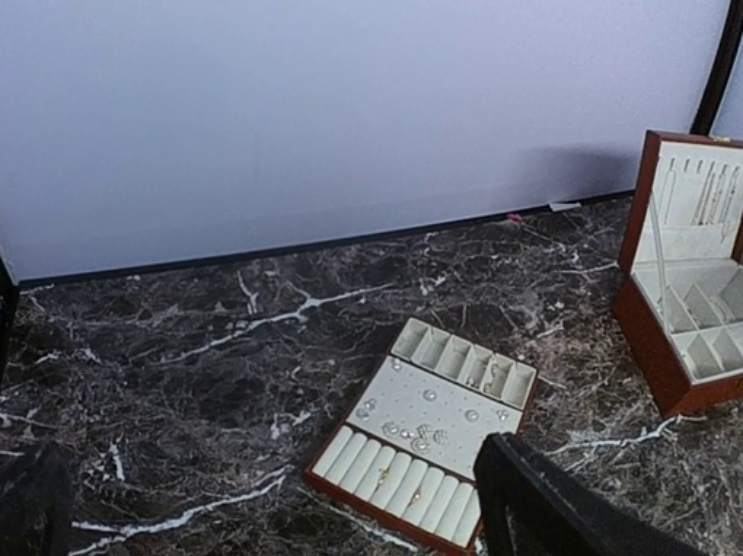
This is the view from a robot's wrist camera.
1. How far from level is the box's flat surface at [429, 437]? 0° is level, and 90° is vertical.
0 degrees.
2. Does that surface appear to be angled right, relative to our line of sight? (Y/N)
Y
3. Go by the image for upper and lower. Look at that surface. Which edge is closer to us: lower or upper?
The lower edge.
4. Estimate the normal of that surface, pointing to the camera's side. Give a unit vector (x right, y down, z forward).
x=0.12, y=-0.71, z=-0.70
